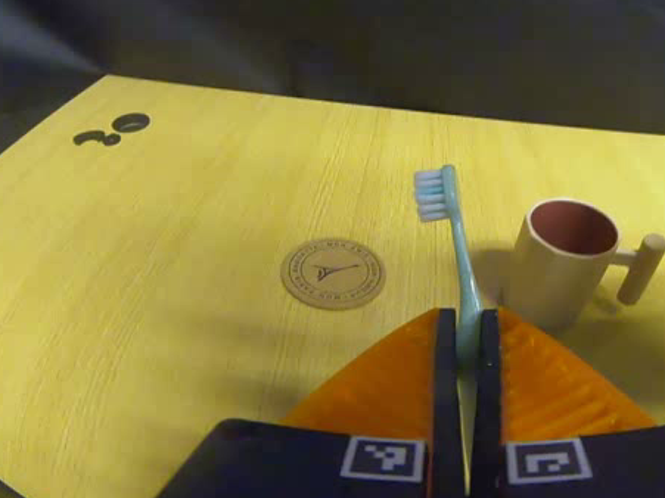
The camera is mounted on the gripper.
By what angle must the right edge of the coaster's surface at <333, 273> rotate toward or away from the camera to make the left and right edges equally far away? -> turn it away from the camera by 1°
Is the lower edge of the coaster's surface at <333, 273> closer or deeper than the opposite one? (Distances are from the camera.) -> closer
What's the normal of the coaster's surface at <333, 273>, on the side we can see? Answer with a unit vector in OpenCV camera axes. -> [-0.01, -0.66, -0.75]
